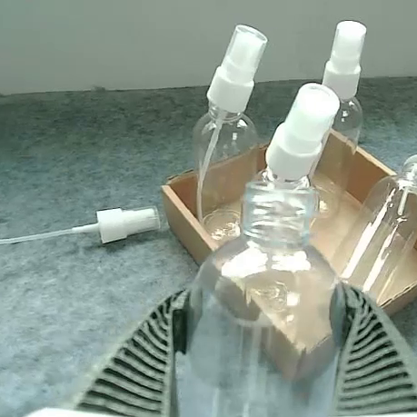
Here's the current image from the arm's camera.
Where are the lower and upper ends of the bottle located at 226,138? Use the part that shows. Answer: 210,240 and 243,25
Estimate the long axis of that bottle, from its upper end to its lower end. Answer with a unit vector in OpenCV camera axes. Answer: [-0.10, 0.75, 0.65]
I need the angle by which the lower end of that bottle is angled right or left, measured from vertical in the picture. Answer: left by 9°
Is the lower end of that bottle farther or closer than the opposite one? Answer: farther
